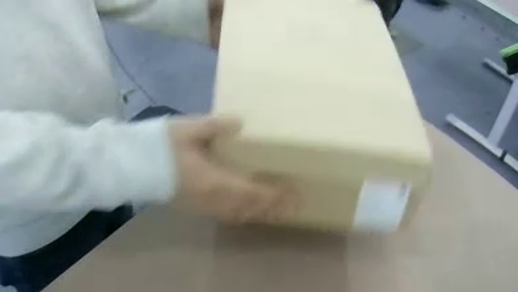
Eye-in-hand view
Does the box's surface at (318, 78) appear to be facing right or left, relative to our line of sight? right
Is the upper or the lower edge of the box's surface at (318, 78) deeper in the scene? upper
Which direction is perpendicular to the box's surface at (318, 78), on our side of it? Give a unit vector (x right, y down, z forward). x=0.09, y=-0.71, z=-0.70
